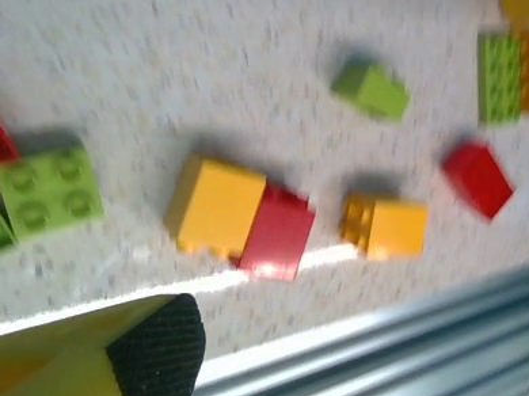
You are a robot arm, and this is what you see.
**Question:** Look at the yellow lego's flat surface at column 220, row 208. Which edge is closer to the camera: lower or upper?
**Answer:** Upper

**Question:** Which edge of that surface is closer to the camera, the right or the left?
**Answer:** Left

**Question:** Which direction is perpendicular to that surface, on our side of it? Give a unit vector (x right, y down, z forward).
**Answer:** [0.30, 0.21, -0.93]

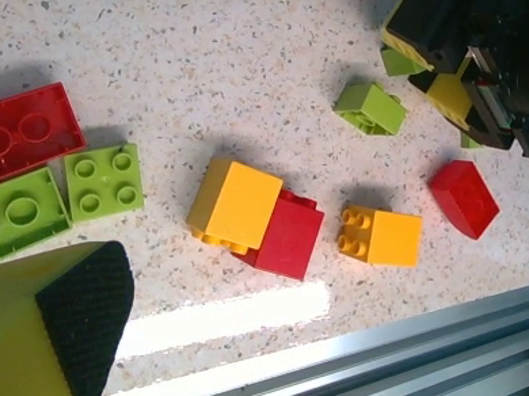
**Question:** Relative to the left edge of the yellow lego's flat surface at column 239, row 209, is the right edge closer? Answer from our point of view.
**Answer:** No

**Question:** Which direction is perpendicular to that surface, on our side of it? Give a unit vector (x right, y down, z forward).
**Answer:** [0.40, 0.14, -0.91]

